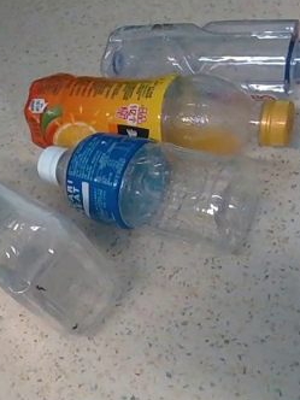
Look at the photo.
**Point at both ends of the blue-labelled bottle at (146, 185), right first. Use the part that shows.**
(255, 212) and (38, 160)

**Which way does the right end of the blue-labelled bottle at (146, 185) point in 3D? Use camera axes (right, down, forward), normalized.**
(0.88, 0.23, -0.42)

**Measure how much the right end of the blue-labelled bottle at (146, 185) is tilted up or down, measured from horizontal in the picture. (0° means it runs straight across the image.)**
Down by 13 deg.

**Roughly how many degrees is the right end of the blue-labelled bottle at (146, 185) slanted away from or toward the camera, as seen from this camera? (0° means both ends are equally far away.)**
Toward by 28 deg.

